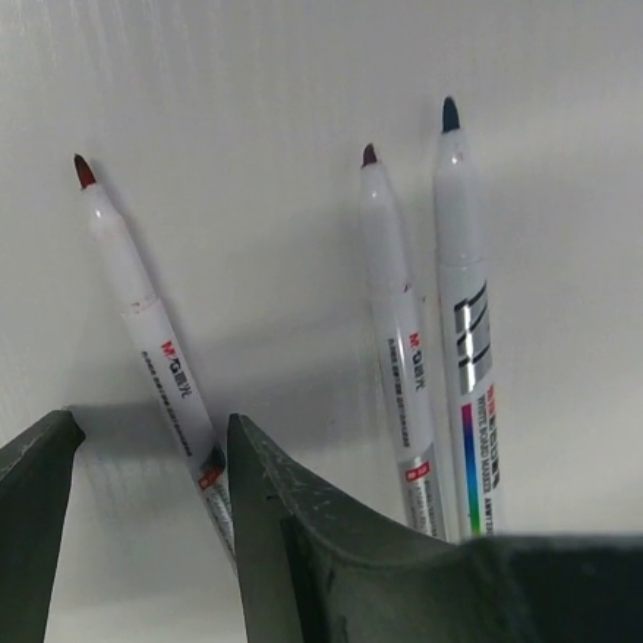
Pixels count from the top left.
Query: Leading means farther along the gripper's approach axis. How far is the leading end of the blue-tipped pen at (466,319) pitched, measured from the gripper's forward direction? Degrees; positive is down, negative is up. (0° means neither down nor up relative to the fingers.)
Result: -59
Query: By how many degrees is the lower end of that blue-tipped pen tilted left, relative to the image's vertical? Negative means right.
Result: -5
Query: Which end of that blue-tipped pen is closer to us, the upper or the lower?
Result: upper
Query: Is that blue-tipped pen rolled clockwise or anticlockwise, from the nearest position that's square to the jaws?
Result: anticlockwise
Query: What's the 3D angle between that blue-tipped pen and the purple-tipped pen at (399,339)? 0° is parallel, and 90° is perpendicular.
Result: 1°
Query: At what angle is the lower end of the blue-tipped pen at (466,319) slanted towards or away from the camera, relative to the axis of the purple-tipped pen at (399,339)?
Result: towards by 1°
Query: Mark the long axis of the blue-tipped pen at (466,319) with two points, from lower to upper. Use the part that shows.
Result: (483,539) and (447,97)
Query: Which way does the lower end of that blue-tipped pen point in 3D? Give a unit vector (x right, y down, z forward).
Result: (0.16, 0.94, 0.30)
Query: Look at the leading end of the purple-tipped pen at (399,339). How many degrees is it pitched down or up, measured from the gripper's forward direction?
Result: up by 59°
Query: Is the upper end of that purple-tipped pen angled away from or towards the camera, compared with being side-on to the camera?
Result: towards
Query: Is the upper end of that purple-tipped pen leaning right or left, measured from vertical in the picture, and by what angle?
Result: left by 8°
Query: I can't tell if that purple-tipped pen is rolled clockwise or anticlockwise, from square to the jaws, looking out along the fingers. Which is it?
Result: anticlockwise
